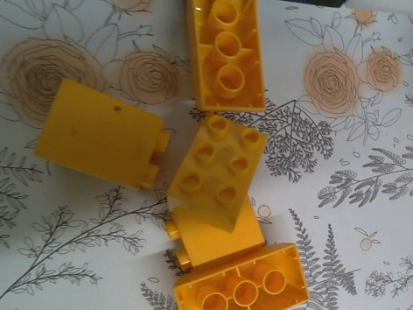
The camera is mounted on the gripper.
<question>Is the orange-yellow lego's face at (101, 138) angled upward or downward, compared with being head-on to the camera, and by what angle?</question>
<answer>9° upward.</answer>
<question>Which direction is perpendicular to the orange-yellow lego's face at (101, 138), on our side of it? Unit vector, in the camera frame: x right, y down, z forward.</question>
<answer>[0.19, -0.13, -0.97]</answer>
